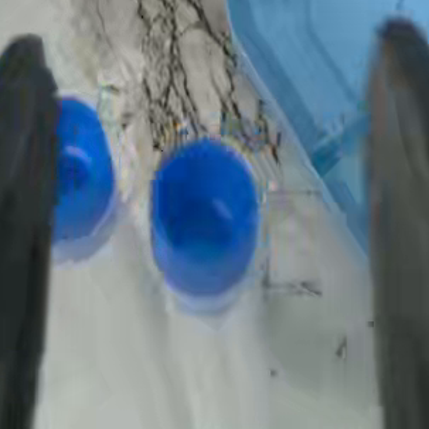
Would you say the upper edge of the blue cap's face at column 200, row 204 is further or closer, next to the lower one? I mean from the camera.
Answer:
further
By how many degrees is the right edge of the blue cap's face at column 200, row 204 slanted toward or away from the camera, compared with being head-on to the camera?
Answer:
2° toward the camera
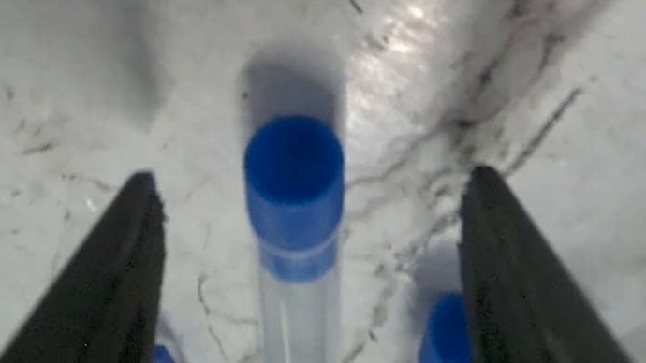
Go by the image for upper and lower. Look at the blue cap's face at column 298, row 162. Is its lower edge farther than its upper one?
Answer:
no
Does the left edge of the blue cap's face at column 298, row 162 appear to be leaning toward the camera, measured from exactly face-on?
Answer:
no
